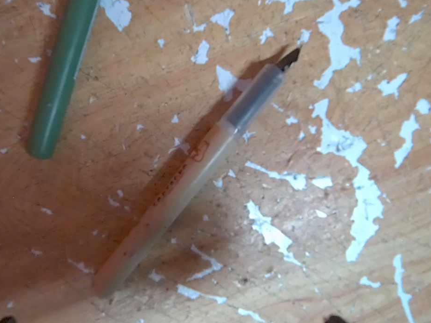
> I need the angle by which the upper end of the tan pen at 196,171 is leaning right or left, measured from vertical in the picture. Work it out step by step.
Ends: upper 297,46; lower 97,293
Result: Right by 39 degrees
